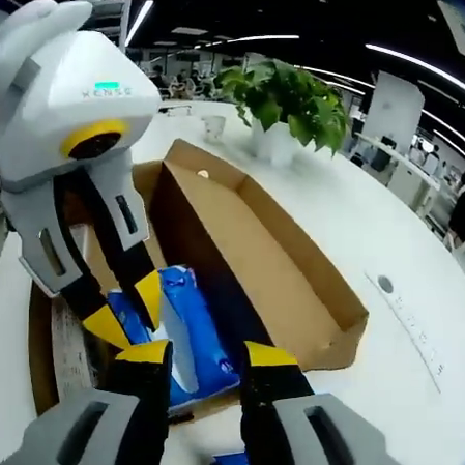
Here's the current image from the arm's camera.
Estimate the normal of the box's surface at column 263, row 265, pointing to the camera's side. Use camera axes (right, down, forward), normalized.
(0.60, -0.73, -0.33)
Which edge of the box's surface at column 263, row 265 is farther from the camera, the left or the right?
the right edge
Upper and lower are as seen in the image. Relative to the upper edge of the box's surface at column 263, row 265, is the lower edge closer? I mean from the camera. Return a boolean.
true
